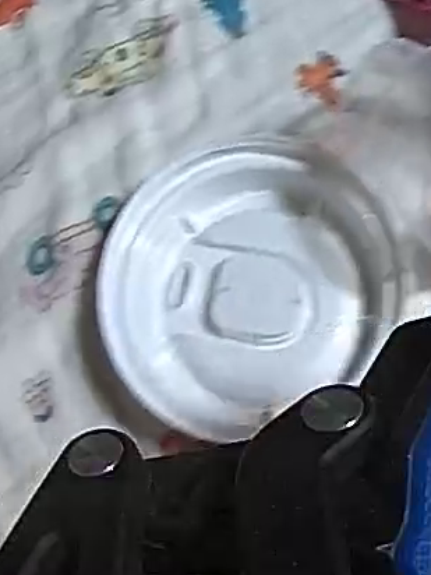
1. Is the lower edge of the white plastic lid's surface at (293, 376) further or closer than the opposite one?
Closer.
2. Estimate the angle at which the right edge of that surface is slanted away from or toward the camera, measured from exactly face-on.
13° toward.
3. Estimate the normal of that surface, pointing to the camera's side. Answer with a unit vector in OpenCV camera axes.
x=-0.29, y=-0.35, z=-0.89
